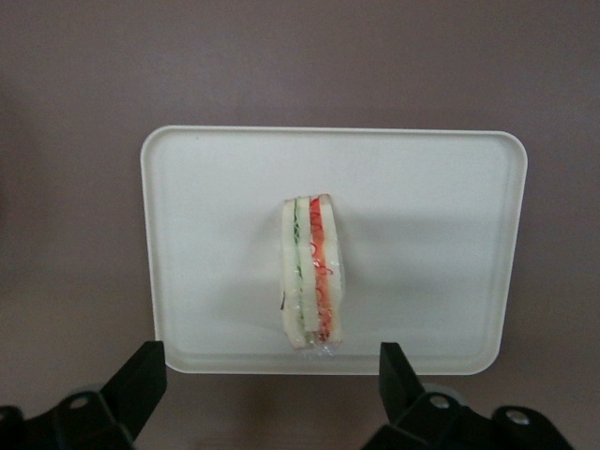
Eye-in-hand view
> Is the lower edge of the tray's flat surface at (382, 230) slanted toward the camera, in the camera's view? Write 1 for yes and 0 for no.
0
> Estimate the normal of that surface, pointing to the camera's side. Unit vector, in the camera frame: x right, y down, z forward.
x=0.00, y=0.21, z=-0.98
